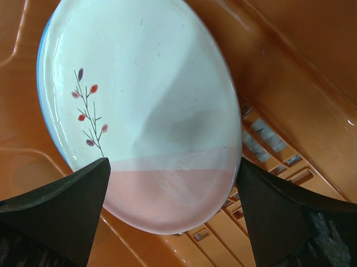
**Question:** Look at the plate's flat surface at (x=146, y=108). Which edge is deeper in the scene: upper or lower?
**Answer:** the lower edge

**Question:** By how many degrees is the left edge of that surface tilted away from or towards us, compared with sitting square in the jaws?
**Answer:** away from us by 34 degrees

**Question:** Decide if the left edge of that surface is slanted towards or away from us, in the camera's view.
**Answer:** away from us

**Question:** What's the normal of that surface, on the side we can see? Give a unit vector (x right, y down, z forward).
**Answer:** (-0.56, 0.26, -0.79)

